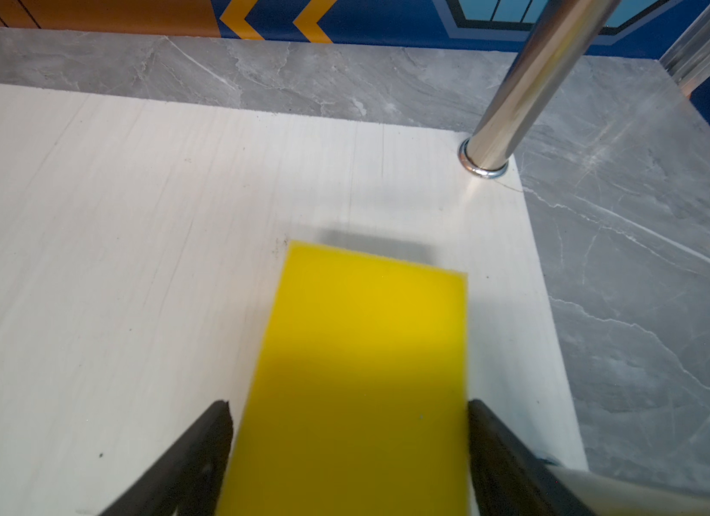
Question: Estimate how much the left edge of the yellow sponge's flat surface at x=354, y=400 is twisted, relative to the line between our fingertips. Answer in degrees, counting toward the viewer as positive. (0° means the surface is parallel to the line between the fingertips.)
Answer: 4

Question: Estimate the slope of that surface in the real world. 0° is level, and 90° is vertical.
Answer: 1 degree

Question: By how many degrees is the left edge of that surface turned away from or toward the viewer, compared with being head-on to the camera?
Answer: toward the viewer by 5 degrees

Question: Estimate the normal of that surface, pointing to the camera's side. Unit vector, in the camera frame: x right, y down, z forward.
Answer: x=0.08, y=-0.43, z=-0.90

